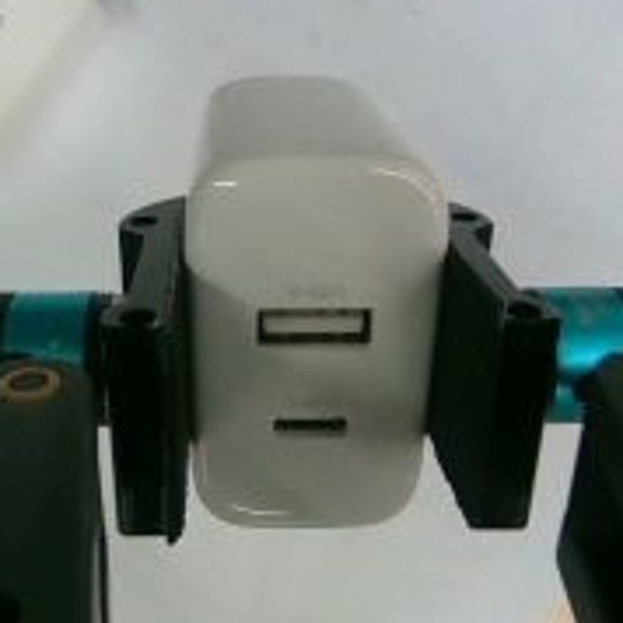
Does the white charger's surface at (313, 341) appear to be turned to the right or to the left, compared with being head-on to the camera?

to the right

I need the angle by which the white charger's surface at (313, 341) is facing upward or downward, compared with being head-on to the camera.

24 deg downward

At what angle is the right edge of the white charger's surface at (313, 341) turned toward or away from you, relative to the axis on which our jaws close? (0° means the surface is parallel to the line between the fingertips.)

1 deg away from me

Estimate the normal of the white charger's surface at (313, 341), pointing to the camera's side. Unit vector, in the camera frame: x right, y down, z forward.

x=0.13, y=0.36, z=-0.92

